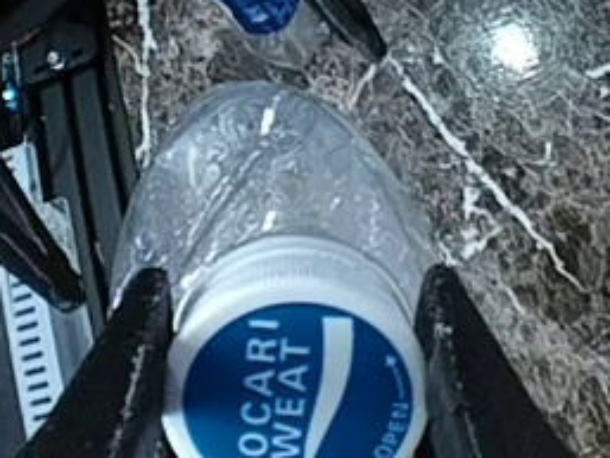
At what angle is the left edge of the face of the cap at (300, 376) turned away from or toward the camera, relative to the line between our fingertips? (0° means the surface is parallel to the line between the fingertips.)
Toward the camera by 4°
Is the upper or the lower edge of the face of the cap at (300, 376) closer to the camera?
The upper edge
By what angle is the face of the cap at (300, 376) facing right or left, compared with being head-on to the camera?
Right by 4°
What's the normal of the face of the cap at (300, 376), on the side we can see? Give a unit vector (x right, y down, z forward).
(0.08, 0.17, -0.98)
